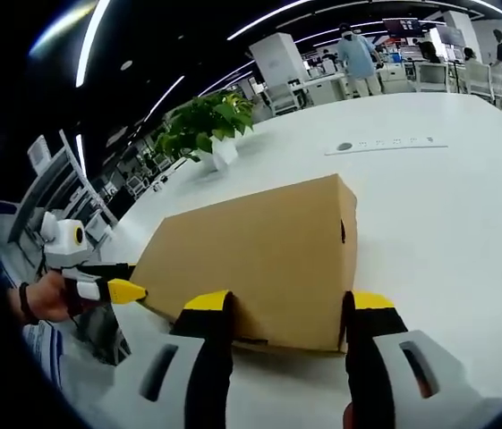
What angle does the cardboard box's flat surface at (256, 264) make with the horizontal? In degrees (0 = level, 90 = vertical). 1°
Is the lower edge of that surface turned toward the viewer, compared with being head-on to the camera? Yes
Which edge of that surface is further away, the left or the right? Left
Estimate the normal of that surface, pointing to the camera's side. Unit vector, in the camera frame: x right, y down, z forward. x=-0.48, y=-0.69, z=-0.54
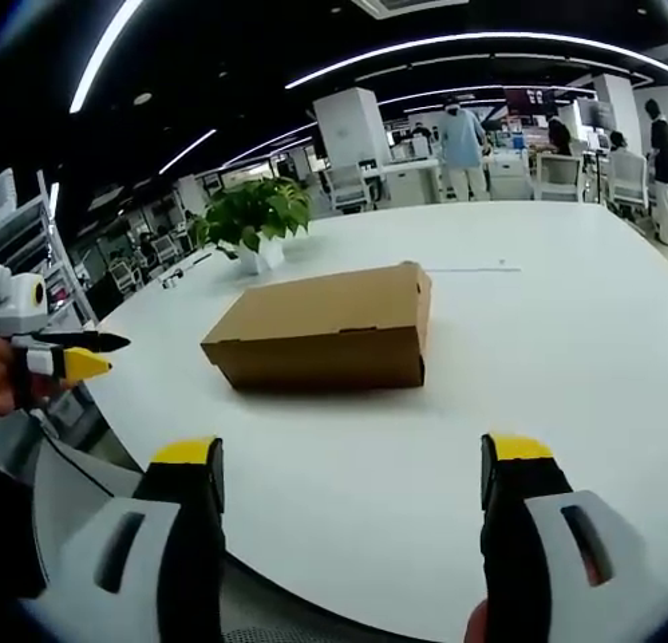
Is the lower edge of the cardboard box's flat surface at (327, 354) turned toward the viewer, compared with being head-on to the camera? No
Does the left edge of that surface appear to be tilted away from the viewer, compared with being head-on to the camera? Yes
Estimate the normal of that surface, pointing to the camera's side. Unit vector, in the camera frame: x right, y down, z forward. x=-0.24, y=0.61, z=-0.76
